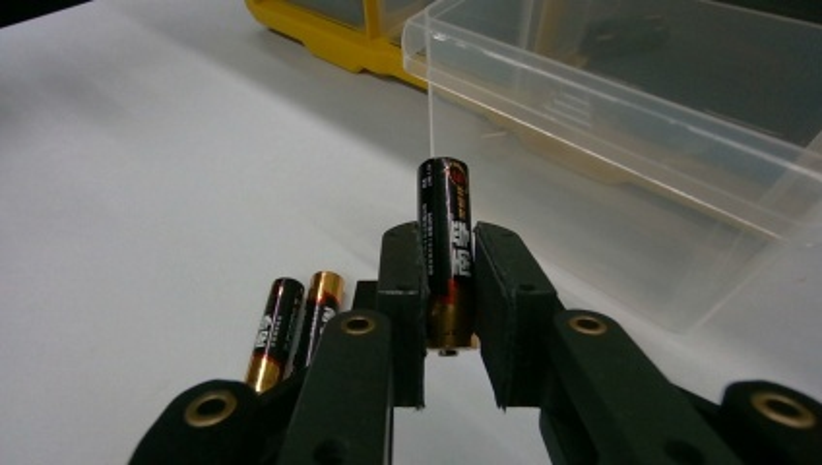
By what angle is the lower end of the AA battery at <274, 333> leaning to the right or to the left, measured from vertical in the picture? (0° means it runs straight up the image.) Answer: left by 15 degrees
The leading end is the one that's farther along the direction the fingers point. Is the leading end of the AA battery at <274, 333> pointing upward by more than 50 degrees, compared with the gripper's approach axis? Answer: no
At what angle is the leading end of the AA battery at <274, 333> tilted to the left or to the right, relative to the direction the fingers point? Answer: right by 4 degrees
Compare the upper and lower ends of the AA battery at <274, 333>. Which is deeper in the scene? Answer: upper
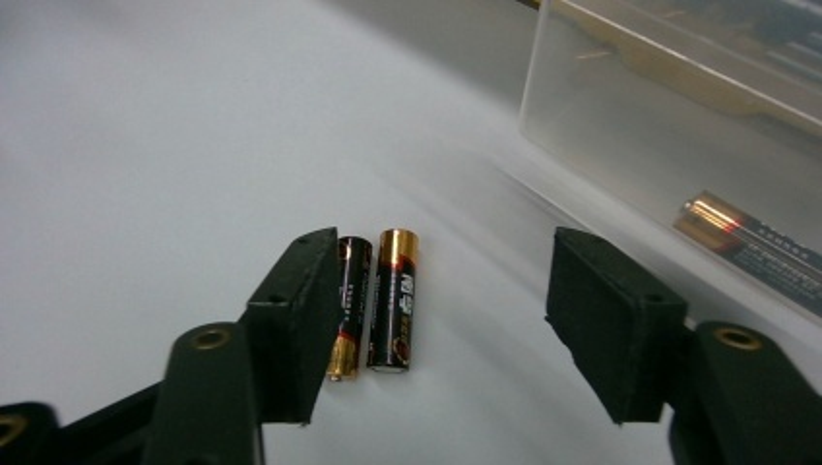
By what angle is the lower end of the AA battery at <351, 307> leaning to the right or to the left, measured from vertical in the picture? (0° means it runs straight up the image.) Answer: left by 4 degrees
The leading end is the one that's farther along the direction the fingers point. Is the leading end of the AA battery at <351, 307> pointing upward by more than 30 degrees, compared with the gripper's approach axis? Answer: yes
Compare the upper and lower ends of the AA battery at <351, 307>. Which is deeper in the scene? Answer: upper
